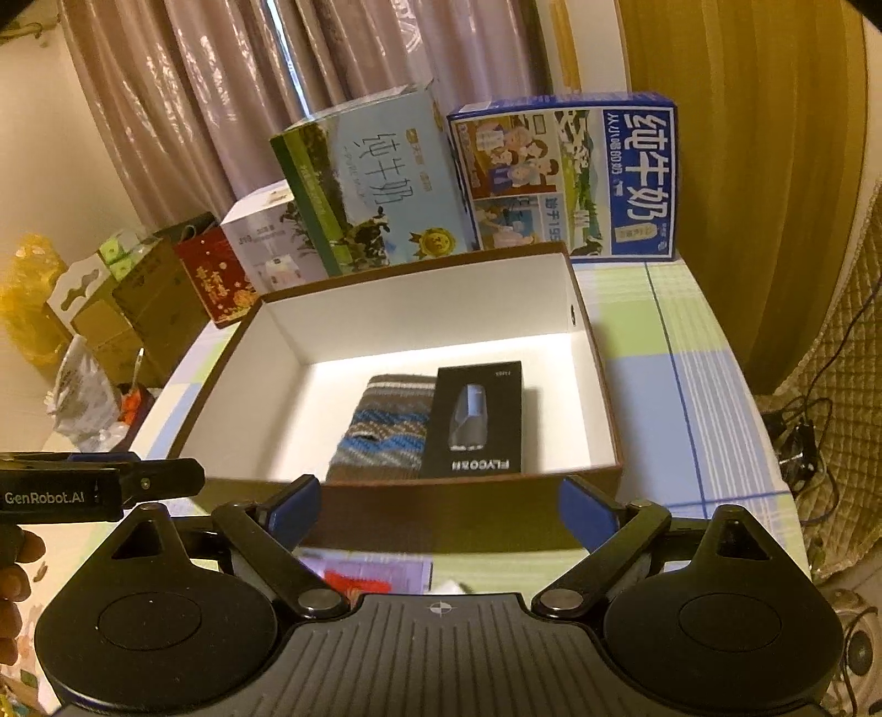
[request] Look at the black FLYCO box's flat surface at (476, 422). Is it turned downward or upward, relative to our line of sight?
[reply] up
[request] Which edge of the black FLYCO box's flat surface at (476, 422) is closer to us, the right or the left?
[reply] right
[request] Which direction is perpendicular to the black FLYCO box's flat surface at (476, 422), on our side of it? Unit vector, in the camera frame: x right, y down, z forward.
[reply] [-0.24, -0.71, -0.66]
